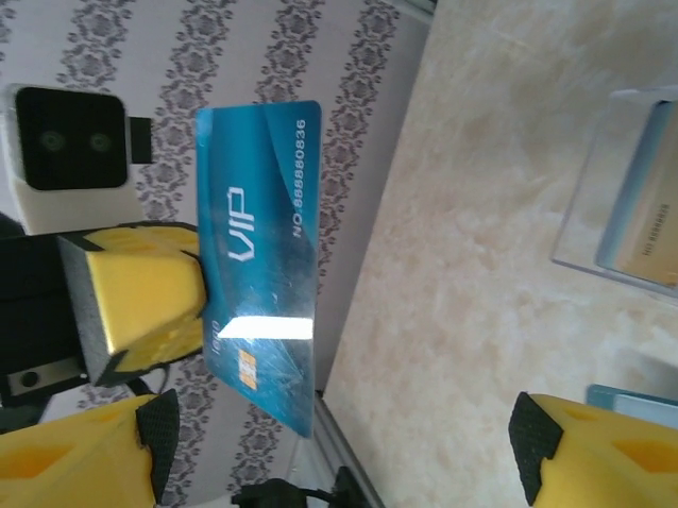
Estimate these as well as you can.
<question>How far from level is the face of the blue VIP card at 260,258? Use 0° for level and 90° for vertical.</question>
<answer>35°</answer>
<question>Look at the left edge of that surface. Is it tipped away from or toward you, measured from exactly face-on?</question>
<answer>away from me</answer>
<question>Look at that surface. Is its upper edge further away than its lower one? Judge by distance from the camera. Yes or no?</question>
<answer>no</answer>
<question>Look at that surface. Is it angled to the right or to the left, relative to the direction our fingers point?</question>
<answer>to the left</answer>
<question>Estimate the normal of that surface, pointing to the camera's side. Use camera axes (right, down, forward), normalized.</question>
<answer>[-0.68, 0.13, -0.72]</answer>
